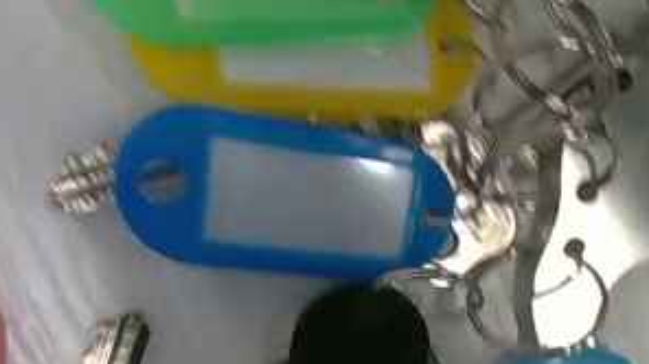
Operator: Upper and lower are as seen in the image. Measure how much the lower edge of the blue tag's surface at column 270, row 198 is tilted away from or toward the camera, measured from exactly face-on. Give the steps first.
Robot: Normal (right, down, forward): (0.20, 0.04, -0.98)
Result: Away by 3 degrees.
